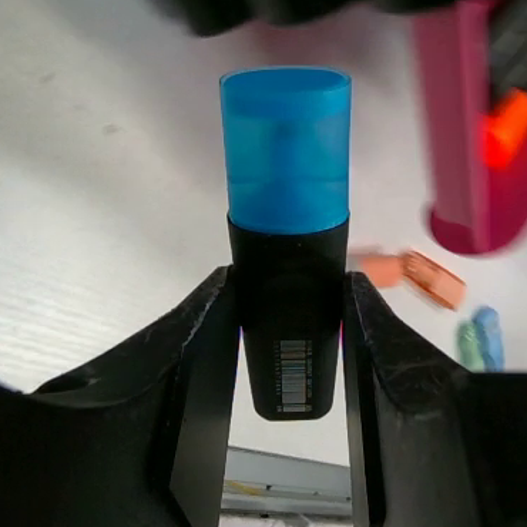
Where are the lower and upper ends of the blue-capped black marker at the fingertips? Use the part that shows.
(294,419) and (280,67)
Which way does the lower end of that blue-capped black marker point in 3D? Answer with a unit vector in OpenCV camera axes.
(0.06, 0.78, 0.62)
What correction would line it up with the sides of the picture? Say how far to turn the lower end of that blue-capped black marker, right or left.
turn it 2 degrees left
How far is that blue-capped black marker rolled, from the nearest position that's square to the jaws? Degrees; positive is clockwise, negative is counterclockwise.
0
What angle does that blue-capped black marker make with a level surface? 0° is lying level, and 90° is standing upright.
14 degrees
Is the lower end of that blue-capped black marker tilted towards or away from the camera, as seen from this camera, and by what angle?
40 degrees away
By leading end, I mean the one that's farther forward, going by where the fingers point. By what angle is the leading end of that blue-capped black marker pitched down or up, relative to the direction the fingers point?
73 degrees up
